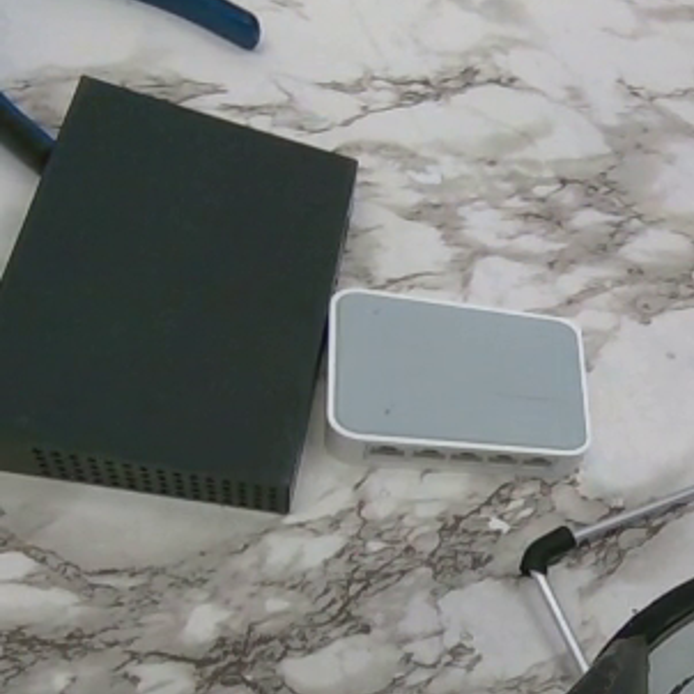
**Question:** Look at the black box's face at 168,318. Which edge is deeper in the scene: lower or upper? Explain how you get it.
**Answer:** Normal (right, down, forward): (0.10, -0.55, -0.83)
Result: Upper

